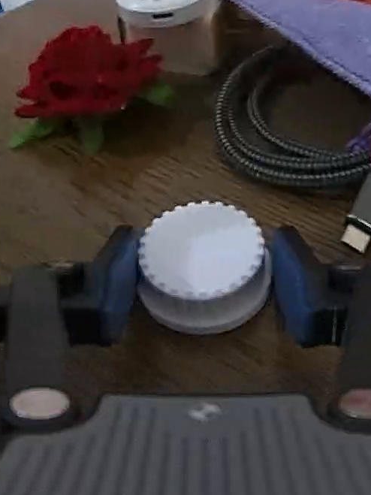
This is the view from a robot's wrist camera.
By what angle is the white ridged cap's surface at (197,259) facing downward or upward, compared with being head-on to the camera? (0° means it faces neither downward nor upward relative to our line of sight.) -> Upward by 35 deg.
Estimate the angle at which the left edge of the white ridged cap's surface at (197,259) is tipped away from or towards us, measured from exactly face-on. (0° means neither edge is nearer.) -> Away from us by 5 deg.
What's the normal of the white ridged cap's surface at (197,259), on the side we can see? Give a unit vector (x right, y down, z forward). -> (-0.08, -0.59, -0.80)
